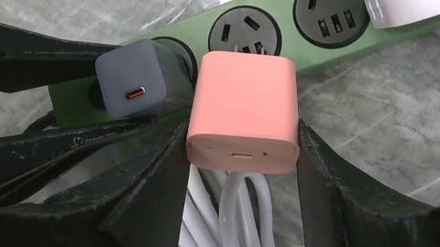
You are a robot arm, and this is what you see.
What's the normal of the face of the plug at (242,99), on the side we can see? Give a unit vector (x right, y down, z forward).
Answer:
[-0.05, -0.52, -0.85]
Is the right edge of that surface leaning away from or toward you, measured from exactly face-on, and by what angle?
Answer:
0°.
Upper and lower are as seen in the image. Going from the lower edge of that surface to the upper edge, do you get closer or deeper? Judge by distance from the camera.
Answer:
Deeper.
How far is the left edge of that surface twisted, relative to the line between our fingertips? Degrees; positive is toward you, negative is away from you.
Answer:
2
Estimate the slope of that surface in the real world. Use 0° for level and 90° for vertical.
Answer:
36°.
